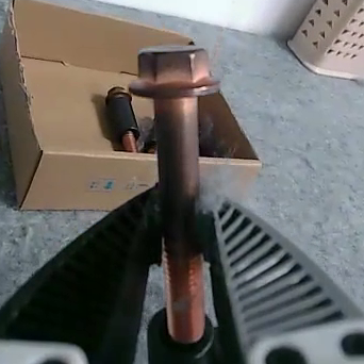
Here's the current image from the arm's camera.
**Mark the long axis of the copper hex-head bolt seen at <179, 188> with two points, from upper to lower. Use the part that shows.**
<170, 46> and <189, 343>

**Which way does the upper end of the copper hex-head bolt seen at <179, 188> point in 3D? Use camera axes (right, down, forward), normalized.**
[-0.06, -0.94, -0.33]

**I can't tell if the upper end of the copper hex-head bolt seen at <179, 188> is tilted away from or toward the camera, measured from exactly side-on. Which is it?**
toward

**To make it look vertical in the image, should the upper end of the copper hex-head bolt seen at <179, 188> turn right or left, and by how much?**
turn it right by 4°

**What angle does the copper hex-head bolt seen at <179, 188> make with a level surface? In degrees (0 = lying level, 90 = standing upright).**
53°

